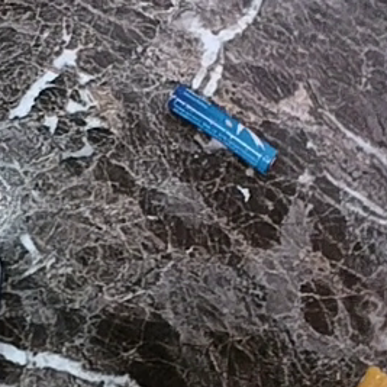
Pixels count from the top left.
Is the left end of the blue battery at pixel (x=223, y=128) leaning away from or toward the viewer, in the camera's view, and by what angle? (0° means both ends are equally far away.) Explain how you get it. Ends: left (x=172, y=95); right (x=272, y=163)
Axis, right to left (right, down, forward): x=-0.81, y=-0.57, z=0.11
Result: 7 degrees away
